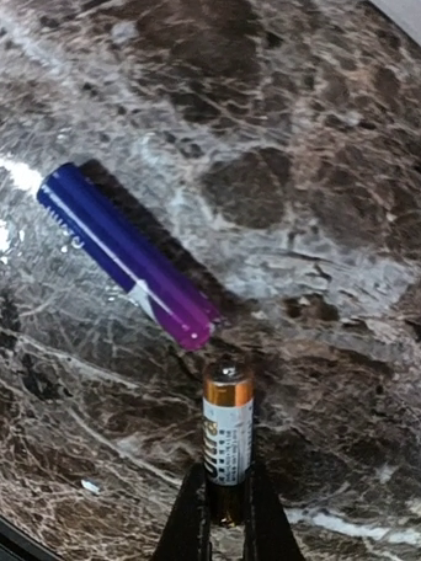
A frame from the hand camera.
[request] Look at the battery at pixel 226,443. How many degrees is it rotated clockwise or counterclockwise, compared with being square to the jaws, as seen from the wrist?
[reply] CW by 1°
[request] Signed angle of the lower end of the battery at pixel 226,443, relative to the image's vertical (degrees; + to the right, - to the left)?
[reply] -1
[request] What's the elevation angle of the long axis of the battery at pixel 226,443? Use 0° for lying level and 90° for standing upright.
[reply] 1°
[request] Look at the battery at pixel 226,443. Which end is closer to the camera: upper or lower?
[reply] upper
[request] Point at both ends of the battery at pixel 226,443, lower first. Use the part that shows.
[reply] 225,525 and 228,361
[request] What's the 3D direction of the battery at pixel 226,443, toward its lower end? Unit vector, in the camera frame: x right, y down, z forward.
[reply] [0.00, 0.97, 0.25]
